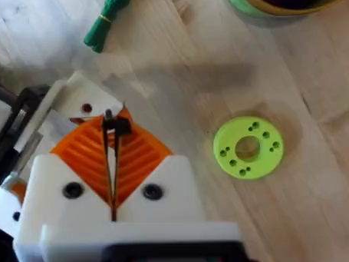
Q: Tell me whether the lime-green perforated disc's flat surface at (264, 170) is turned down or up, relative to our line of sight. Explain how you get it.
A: Normal (right, down, forward): (0.08, 0.11, -0.99)
Result: Down
